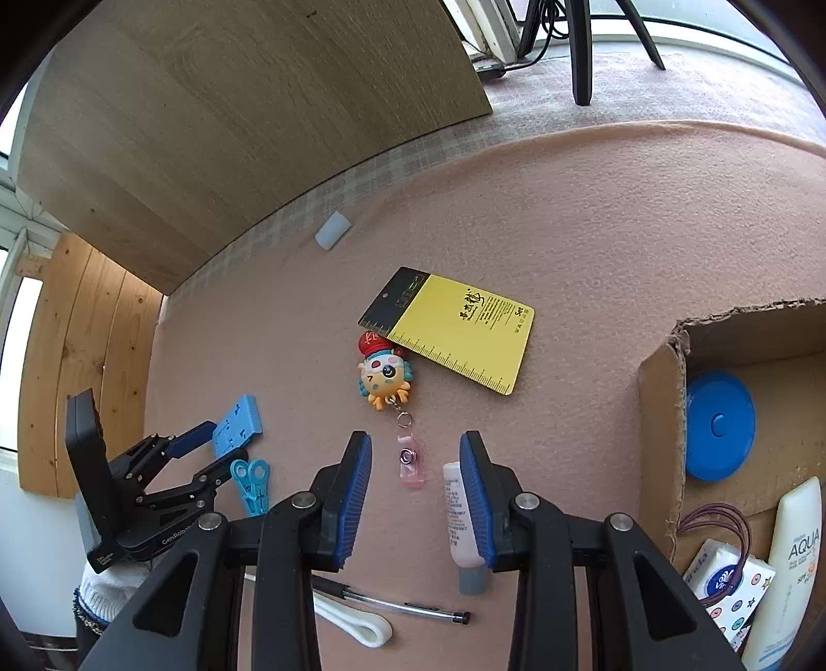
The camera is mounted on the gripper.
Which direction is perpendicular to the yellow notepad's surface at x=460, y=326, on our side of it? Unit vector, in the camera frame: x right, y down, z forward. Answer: [-0.33, -0.44, -0.83]
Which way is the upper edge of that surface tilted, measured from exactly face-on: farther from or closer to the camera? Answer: Farther
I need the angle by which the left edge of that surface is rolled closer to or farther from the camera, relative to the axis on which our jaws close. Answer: 20 deg farther
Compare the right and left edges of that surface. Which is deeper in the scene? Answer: Left
